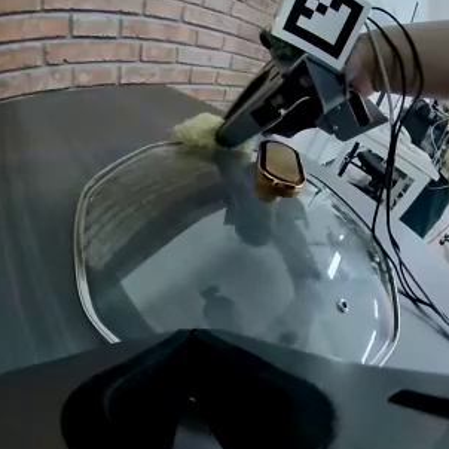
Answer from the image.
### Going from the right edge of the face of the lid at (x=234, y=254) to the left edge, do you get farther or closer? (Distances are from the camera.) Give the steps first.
Normal (right, down, forward): x=0.26, y=-0.69, z=-0.68
Result: closer

